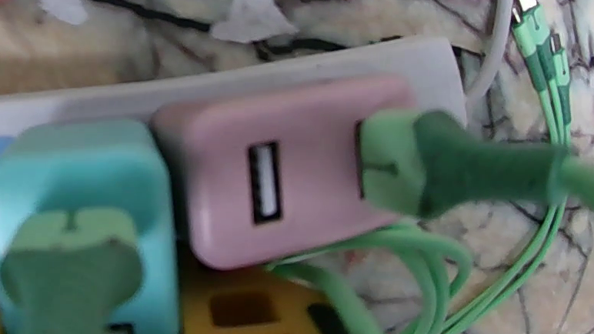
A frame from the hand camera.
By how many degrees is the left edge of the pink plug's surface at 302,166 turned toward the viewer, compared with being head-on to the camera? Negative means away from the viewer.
22
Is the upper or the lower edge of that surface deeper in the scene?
lower
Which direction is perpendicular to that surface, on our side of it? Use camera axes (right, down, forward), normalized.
[0.37, 0.13, -0.92]
